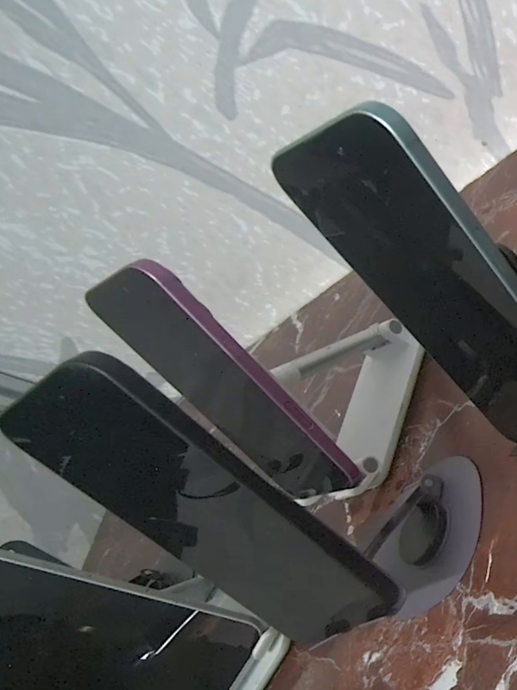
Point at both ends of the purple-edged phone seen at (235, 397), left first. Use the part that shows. (108, 275) and (340, 498)
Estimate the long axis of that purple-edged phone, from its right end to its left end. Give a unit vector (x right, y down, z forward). x=-0.62, y=-0.79, z=-0.06
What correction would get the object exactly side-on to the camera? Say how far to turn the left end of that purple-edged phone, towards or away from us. turn it away from us by 6 deg
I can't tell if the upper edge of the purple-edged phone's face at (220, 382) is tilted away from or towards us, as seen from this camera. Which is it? towards
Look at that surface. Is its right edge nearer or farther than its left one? nearer
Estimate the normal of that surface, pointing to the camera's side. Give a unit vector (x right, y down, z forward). x=-0.67, y=0.56, z=-0.48
